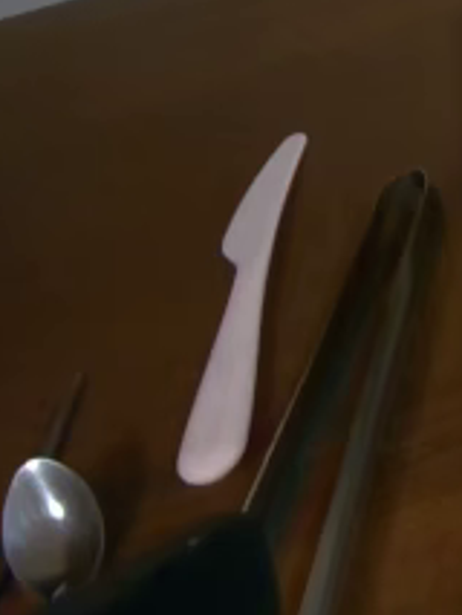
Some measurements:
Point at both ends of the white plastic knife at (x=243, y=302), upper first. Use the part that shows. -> (x=278, y=128) and (x=207, y=484)
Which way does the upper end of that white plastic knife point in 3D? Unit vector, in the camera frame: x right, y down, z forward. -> [0.12, -0.72, 0.69]
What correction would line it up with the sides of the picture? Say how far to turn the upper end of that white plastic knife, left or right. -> Turn it 11° left.
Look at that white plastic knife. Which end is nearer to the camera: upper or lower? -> The lower end.
